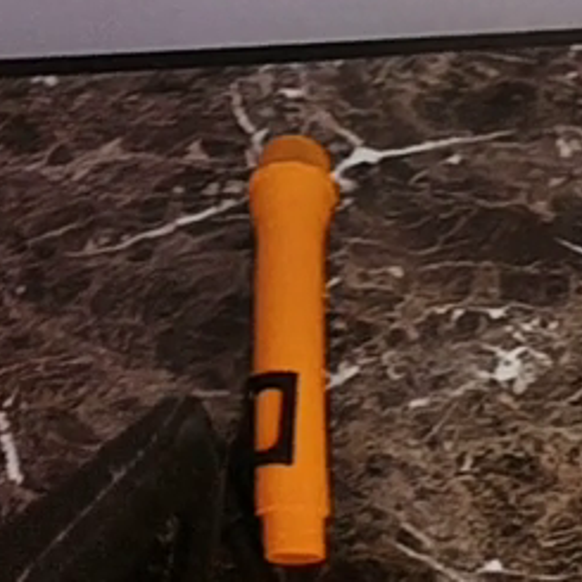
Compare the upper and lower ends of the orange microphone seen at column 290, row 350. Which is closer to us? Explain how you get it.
Ends: upper column 294, row 136; lower column 295, row 564
Axis, lower to upper (right, down, forward): x=0.02, y=-0.85, z=0.52
Result: The lower end.
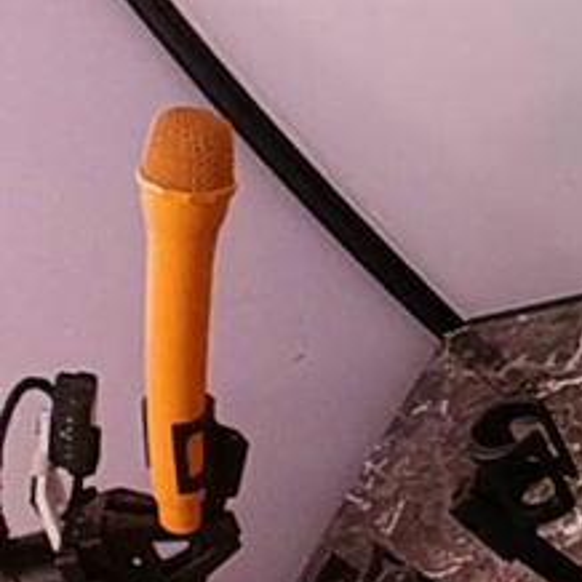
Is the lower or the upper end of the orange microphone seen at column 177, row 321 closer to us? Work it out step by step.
Ends: lower column 179, row 535; upper column 196, row 109
Axis, upper to lower (right, down, forward): x=-0.12, y=0.87, z=0.47
Result: The upper end.
